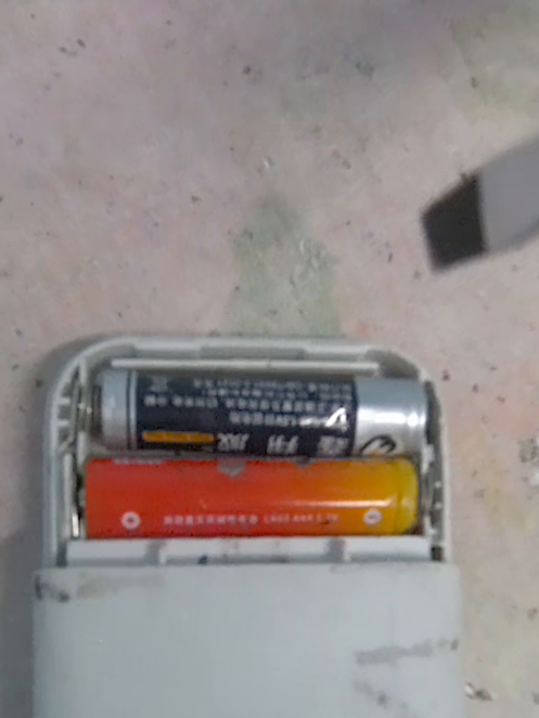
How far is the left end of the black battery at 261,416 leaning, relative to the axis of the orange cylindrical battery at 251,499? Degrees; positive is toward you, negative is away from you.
-2

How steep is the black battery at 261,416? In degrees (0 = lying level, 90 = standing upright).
0 degrees

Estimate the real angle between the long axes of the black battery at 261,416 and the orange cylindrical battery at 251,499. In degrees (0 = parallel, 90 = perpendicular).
2 degrees

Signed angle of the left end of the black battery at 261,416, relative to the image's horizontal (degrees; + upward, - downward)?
1

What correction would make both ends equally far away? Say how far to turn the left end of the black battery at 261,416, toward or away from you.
Turn it away from me by 5 degrees

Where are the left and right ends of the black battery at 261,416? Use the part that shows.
92,412 and 429,420

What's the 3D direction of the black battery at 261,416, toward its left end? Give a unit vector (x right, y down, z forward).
x=-0.99, y=-0.03, z=-0.10

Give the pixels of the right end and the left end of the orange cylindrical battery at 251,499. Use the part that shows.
418,500 and 84,499

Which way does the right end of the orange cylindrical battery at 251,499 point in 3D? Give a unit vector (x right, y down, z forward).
x=0.99, y=0.03, z=0.13

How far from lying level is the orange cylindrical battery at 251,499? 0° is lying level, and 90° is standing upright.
1 degree

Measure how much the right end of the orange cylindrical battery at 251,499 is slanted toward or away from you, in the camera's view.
Away by 7 degrees

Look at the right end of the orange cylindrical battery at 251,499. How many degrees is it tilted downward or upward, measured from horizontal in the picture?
0 degrees

